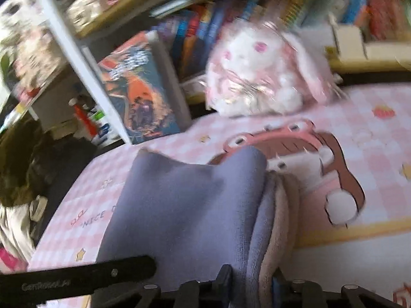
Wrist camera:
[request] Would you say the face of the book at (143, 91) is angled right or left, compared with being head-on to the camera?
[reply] left
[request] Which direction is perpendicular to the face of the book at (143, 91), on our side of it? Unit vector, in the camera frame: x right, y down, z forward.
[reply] [-0.47, 0.46, -0.75]
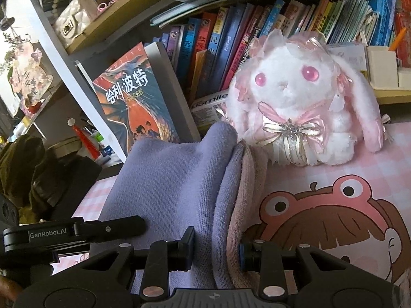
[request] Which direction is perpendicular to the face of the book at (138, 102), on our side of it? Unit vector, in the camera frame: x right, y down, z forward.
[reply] [-0.48, 0.46, -0.74]
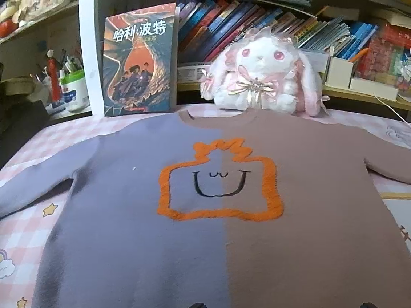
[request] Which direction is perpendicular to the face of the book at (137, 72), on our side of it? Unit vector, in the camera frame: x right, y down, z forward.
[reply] [-0.27, 0.29, -0.92]
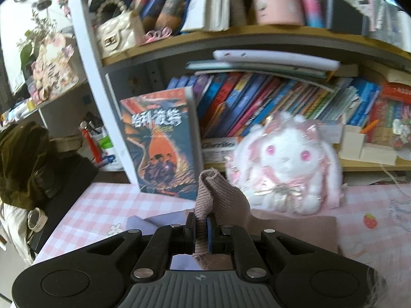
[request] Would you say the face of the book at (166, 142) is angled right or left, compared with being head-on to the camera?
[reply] left
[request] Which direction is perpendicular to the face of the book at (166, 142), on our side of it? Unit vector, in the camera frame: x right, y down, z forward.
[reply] [-0.39, 0.34, -0.86]
